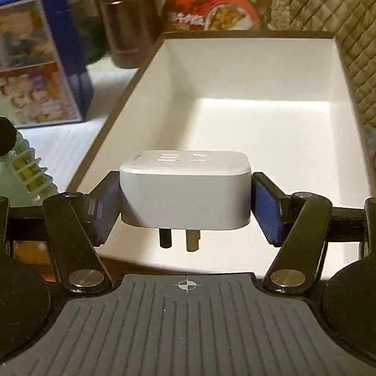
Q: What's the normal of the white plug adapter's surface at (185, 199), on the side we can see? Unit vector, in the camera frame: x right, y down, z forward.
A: (-0.13, 0.39, -0.91)
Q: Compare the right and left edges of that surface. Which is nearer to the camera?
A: right
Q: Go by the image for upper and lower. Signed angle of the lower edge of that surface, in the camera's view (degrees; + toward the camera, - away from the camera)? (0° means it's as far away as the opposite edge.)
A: -25
